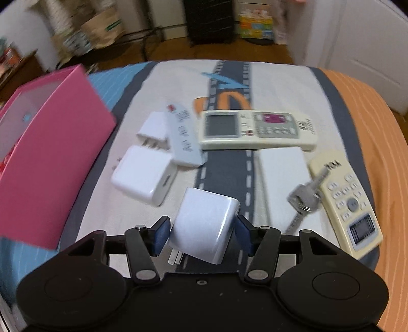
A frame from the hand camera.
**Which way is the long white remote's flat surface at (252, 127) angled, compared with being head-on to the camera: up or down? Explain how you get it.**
Normal (right, down, forward): [-0.12, -0.50, -0.86]
Result: up

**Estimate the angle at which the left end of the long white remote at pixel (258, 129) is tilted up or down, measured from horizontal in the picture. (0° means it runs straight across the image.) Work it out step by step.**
Ends: left (198, 130); right (317, 131)
Result: 0°

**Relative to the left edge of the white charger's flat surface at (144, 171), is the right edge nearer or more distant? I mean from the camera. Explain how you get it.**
Normal (right, down, forward): [-0.07, -0.49, -0.87]
Result: nearer

